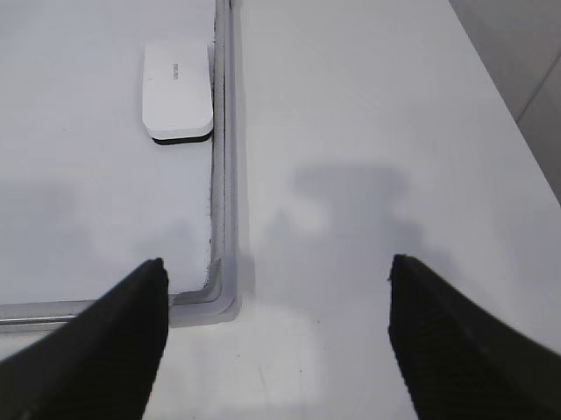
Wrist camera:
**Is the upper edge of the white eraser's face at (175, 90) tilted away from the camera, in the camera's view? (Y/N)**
Y

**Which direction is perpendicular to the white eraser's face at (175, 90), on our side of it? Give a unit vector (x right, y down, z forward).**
[0.02, -0.54, -0.84]

